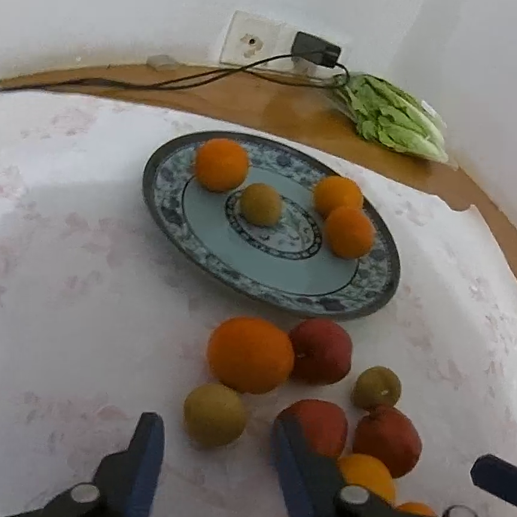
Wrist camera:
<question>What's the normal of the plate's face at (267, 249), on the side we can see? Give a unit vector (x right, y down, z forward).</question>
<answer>[0.37, -0.67, -0.64]</answer>
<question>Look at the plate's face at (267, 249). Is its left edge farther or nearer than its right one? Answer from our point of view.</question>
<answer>Nearer</answer>
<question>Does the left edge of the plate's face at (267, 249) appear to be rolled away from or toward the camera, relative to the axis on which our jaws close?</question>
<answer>Toward</answer>
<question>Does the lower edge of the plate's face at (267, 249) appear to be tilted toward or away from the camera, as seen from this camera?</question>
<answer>Toward</answer>
